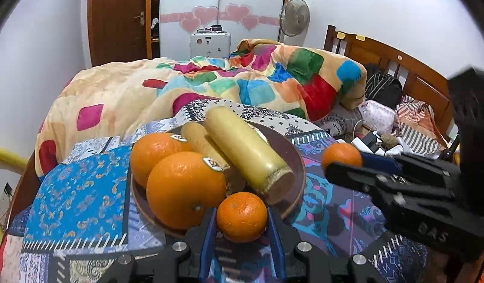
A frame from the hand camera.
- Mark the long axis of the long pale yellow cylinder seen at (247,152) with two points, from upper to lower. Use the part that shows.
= (209,110) and (285,195)
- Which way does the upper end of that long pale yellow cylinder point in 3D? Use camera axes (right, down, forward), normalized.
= x=-0.55, y=-0.60, z=0.58
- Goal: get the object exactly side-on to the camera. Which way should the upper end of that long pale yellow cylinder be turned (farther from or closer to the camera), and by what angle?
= Turn it closer to the camera by 35°.
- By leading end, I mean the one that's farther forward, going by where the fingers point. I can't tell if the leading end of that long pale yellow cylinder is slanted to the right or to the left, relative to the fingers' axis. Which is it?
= Left.
